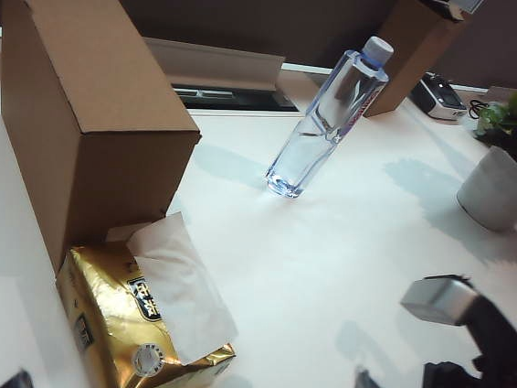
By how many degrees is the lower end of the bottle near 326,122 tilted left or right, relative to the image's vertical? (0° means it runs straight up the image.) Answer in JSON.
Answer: {"direction": "left", "degrees": 35}
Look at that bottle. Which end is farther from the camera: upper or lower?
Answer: The lower end.
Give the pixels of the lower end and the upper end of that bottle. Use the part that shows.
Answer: 276,193 and 384,41
